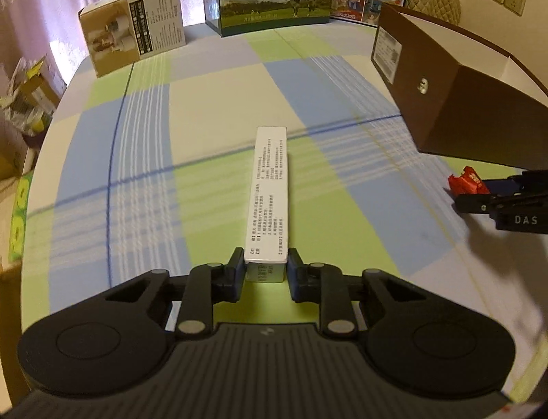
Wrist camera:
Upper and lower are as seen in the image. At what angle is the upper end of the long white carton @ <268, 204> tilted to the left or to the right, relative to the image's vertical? Right by 2°.
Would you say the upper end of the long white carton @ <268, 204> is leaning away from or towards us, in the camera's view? Away.
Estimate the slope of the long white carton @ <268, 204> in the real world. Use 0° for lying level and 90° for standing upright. 3°.
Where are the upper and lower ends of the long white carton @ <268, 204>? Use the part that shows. <271, 126> and <265, 282>
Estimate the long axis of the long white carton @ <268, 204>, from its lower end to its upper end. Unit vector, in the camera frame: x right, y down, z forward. [0.02, -0.83, 0.56]
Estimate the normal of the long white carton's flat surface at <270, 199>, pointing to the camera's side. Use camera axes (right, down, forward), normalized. [0.05, -0.56, -0.83]
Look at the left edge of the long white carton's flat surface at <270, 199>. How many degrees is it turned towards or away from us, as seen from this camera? Towards by 2°.
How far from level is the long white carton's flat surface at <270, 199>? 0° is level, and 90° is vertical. 3°.
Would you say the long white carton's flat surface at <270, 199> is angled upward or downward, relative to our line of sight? Up.
